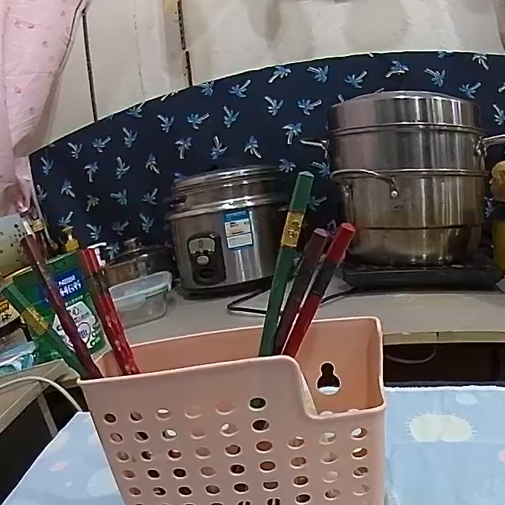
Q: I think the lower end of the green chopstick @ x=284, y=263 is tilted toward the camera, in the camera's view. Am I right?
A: No
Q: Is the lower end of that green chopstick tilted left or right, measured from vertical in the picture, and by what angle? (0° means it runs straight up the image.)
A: Left by 13°
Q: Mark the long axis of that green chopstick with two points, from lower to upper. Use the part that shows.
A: x=264, y=356 and x=307, y=172
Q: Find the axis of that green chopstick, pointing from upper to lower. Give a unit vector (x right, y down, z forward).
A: (-0.17, 0.97, 0.19)
